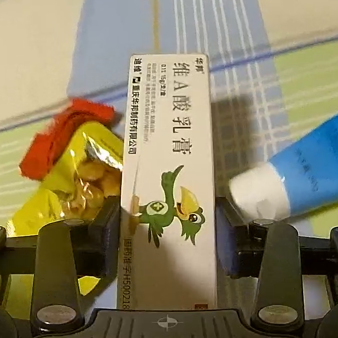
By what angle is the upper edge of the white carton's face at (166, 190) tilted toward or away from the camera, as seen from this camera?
19° away.

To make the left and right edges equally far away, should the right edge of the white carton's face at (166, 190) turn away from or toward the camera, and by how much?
Turn it 3° away from the camera.

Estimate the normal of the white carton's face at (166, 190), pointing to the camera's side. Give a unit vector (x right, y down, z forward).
(-0.05, -0.38, -0.92)

